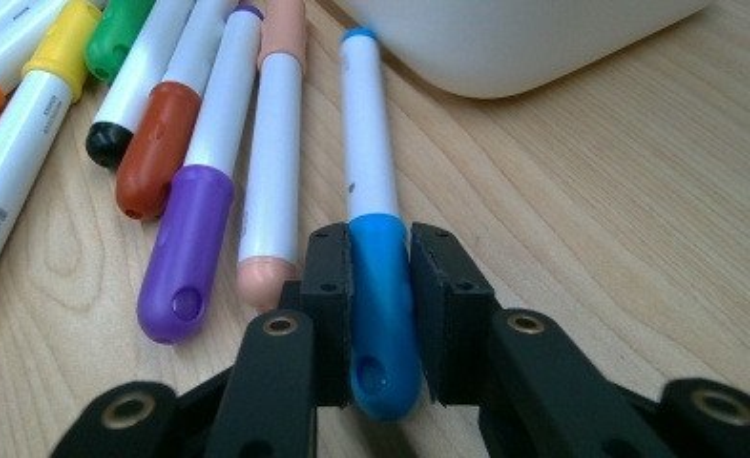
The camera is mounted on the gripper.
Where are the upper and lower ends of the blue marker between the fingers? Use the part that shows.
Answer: (357, 29) and (394, 419)
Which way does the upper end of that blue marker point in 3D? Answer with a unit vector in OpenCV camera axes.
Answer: x=-0.08, y=-0.83, z=0.55
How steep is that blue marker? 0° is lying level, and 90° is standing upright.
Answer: 1 degree
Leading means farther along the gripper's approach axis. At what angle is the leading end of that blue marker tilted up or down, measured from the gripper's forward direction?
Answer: 39 degrees up
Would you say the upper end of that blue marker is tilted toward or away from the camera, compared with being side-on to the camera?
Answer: away from the camera
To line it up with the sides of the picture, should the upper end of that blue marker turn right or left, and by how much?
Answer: turn it 5 degrees right
